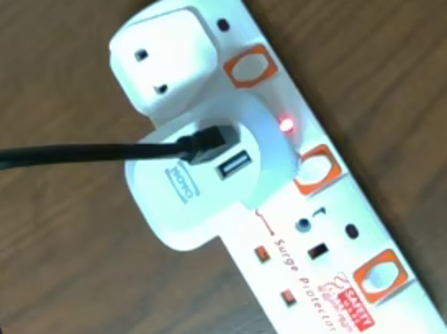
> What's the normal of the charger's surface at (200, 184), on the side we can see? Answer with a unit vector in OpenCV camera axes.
[-0.26, 0.07, -0.96]
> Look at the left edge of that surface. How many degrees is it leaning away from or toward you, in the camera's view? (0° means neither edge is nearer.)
18 deg away from me
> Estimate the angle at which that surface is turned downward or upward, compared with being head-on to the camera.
6 deg downward
